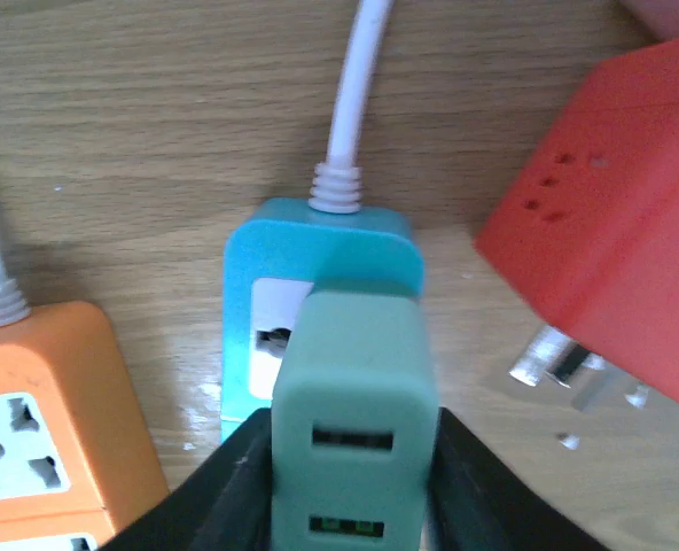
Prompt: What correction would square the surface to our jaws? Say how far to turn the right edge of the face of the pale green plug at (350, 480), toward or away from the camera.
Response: Turn it away from the camera by 3°.

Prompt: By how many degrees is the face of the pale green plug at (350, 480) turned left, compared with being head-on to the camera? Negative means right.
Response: 5

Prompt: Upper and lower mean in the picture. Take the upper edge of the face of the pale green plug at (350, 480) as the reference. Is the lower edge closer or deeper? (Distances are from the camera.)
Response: Deeper.

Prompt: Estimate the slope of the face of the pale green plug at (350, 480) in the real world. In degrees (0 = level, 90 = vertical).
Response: 3°.

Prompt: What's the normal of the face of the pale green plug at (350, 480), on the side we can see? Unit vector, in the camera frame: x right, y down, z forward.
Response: x=-0.09, y=0.28, z=-0.96

